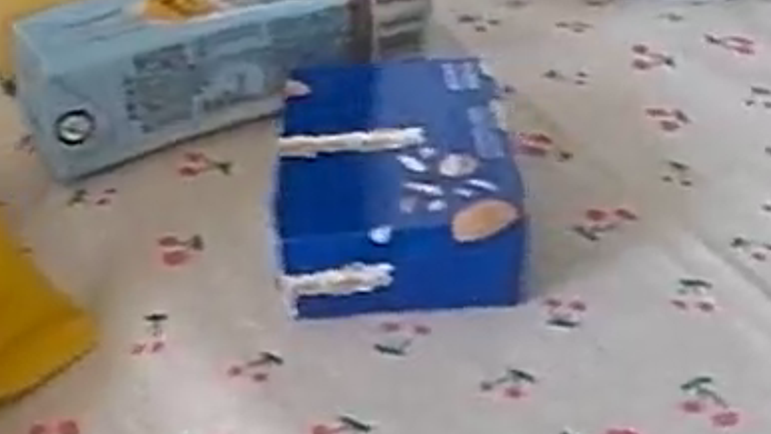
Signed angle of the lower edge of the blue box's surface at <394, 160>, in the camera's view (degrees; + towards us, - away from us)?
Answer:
59
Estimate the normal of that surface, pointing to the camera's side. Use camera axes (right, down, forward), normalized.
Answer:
[-0.03, -0.84, -0.55]
